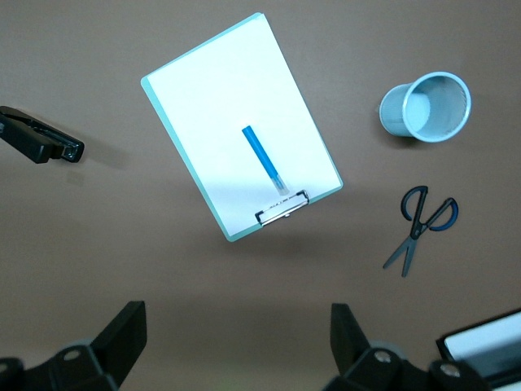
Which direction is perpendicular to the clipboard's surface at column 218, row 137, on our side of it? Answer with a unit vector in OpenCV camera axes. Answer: x=-0.04, y=0.18, z=-0.98
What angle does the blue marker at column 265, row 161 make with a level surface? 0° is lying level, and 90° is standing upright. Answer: 4°
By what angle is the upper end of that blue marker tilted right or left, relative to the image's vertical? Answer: 31° left
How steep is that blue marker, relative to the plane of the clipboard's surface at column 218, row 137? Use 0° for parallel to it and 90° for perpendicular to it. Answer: 4°
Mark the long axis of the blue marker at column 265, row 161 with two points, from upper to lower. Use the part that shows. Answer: column 245, row 127 and column 285, row 195
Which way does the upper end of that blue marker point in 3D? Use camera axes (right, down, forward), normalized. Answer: x=-0.51, y=-0.83, z=-0.21
